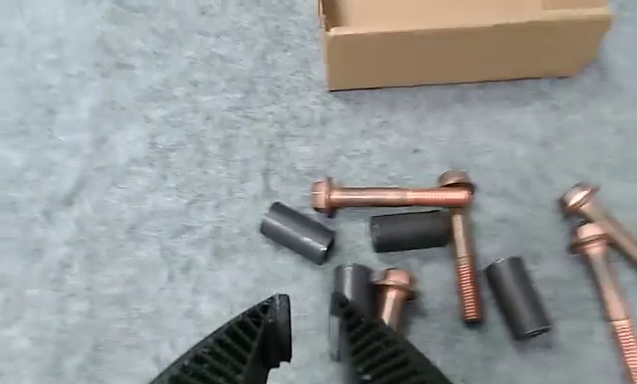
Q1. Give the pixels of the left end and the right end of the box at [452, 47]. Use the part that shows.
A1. [319, 49] and [606, 46]

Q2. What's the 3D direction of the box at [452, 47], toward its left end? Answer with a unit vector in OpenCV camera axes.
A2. [-0.98, -0.05, 0.17]

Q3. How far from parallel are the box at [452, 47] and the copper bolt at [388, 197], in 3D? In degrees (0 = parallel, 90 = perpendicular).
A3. 3°

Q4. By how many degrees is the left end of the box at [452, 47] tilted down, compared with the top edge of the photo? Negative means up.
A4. 1

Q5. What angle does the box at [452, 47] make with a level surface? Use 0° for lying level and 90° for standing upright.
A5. 4°

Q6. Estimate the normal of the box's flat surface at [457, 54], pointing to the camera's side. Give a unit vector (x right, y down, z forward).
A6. [-0.03, 0.88, -0.47]

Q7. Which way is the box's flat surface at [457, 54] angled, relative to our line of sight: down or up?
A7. Down

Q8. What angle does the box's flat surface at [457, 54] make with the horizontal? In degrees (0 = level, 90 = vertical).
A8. 88°

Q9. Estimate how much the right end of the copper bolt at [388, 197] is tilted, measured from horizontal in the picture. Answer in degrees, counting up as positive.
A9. 0

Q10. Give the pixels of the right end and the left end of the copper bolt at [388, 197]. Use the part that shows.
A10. [471, 197] and [311, 197]

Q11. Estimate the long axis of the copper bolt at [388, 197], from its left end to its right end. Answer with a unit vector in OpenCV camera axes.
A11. [0.98, 0.00, -0.18]

